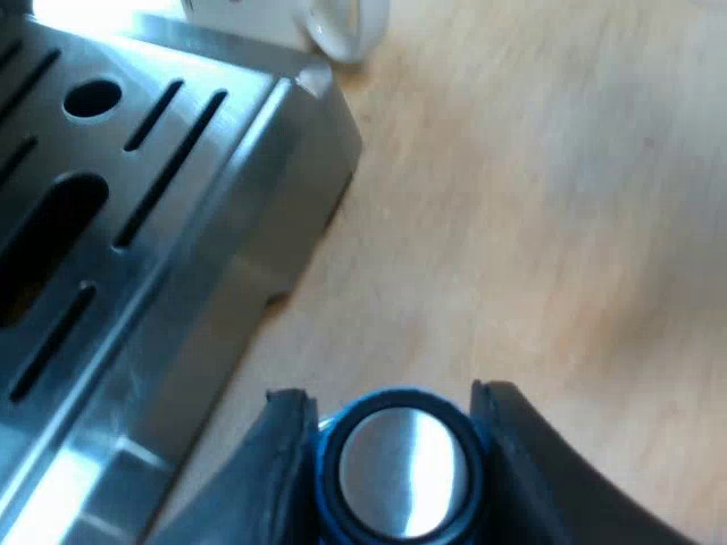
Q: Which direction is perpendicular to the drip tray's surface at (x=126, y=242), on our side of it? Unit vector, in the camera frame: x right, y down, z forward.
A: (-0.04, -0.51, -0.86)
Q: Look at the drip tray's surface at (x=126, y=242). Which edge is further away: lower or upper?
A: upper
